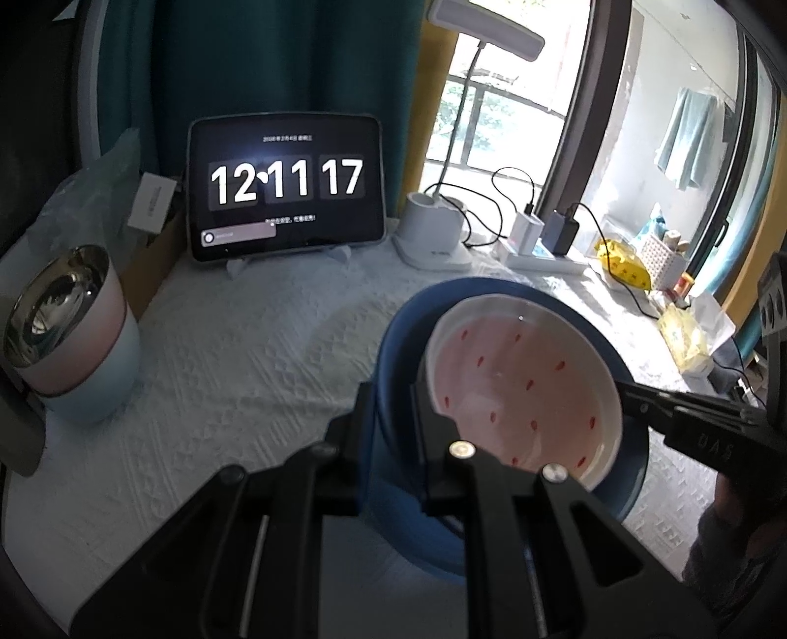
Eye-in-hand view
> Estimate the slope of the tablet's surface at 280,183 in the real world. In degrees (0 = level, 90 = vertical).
60°
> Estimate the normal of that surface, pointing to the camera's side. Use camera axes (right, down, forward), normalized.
[0.46, 0.23, -0.85]
